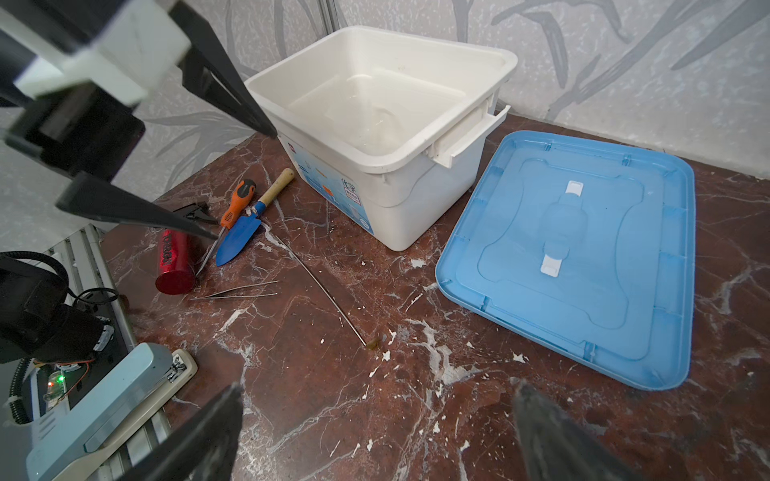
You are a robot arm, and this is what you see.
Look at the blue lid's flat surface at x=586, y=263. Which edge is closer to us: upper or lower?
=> The lower edge
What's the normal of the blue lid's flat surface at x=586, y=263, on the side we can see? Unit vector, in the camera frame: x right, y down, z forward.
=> (-0.15, -0.60, -0.78)
